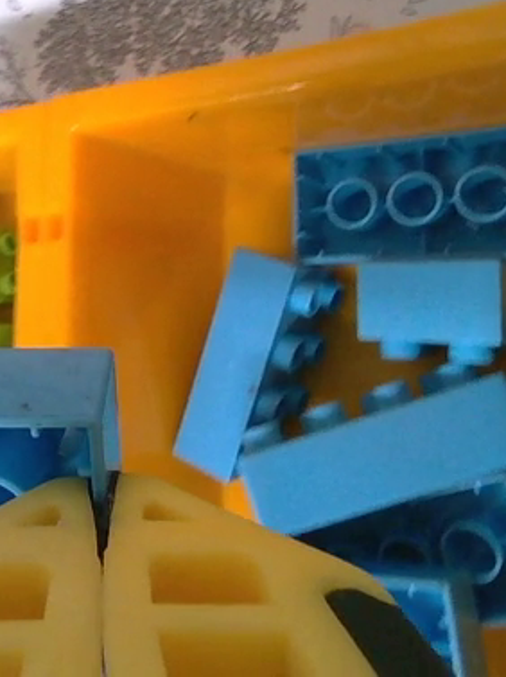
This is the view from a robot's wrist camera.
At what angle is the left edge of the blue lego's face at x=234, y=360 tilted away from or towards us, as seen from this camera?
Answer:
away by 29°
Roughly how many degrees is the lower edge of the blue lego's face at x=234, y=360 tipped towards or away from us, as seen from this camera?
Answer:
away by 4°
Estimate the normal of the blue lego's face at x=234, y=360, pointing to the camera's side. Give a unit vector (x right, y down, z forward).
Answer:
(-0.46, 0.04, -0.89)
